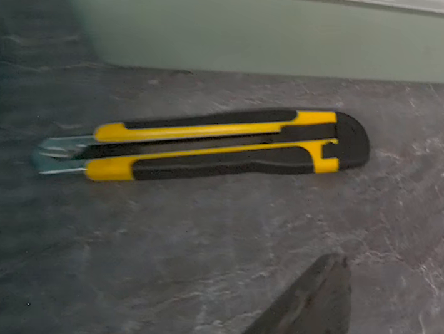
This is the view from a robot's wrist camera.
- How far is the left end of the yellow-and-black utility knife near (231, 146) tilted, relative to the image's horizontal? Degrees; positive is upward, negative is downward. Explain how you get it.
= Ends: left (32, 159); right (369, 137)
Result: -4
